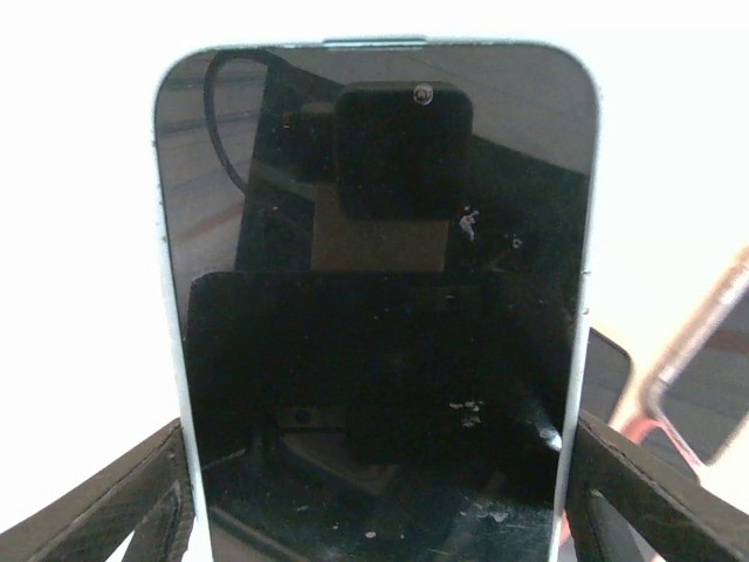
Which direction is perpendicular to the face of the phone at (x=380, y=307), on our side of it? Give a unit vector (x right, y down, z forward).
x=0.00, y=0.19, z=-0.98
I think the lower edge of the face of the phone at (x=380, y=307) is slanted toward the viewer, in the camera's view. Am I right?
nope
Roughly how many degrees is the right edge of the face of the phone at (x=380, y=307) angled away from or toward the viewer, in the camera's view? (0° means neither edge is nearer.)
away by 1°
